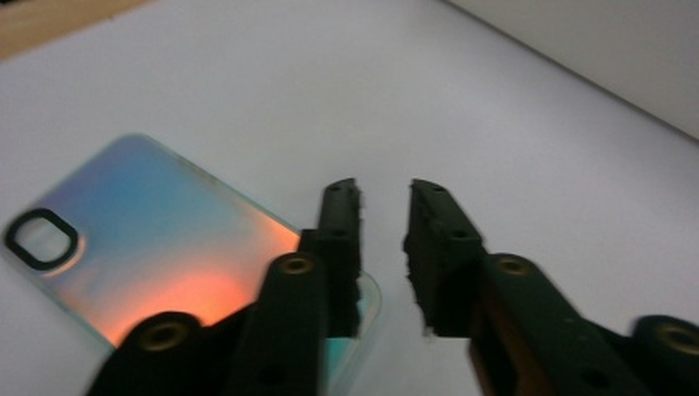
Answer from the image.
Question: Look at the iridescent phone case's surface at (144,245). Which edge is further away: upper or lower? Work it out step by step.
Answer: Normal (right, down, forward): x=0.07, y=-0.52, z=-0.85
Result: Upper

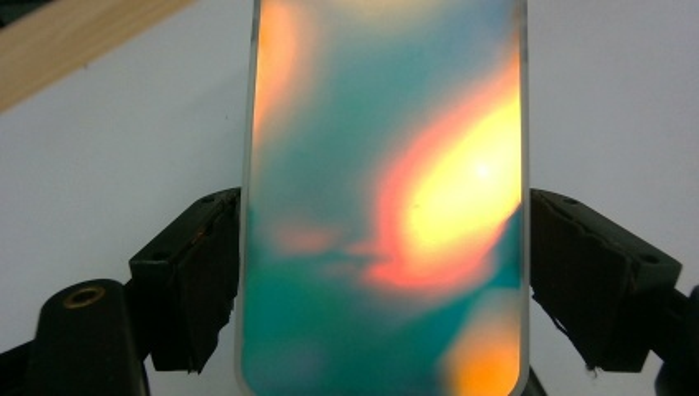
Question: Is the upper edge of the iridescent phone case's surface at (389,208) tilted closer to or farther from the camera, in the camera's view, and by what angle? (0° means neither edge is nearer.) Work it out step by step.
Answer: Normal (right, down, forward): x=0.00, y=-0.06, z=-1.00
Result: 2° farther

